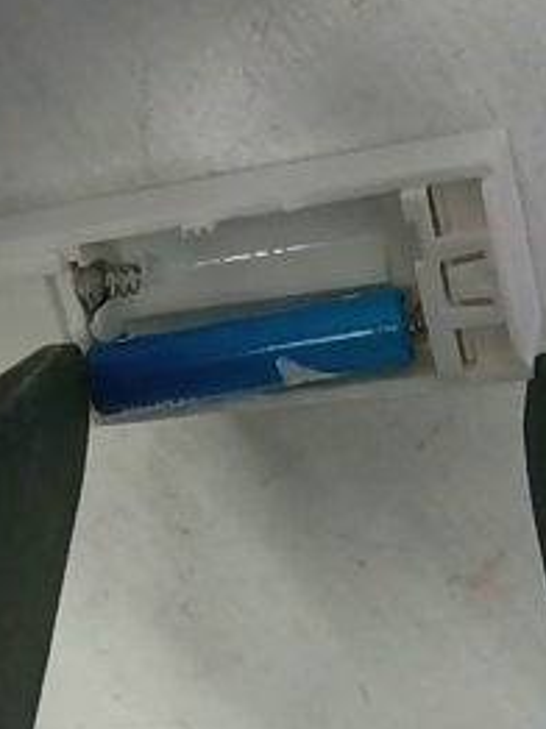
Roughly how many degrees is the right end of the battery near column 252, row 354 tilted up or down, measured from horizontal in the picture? 9° up
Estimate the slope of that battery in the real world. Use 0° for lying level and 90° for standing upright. 8°
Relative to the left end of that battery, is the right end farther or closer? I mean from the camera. closer
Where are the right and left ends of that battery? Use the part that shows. column 411, row 328 and column 89, row 381
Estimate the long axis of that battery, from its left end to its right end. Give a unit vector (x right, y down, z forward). x=0.97, y=-0.16, z=-0.20
